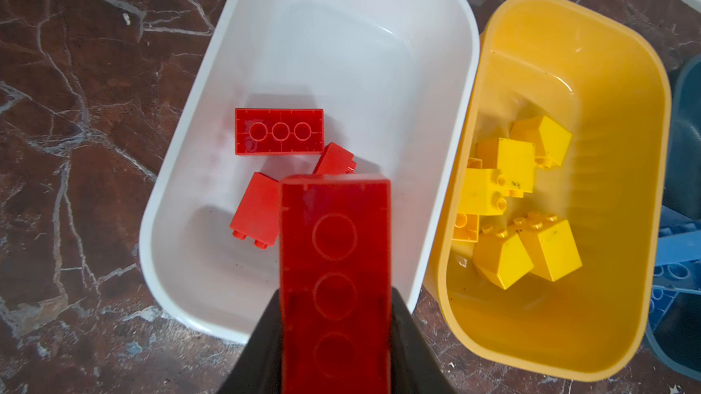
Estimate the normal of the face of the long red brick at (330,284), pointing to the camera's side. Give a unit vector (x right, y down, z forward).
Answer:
(0.06, 0.15, -0.99)
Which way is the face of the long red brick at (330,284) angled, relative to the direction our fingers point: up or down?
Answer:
up
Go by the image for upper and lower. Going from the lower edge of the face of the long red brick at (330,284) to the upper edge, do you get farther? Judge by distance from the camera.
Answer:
no
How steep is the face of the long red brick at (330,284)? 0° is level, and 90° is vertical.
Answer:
11 deg
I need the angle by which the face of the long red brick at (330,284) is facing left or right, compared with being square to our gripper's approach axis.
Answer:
0 deg
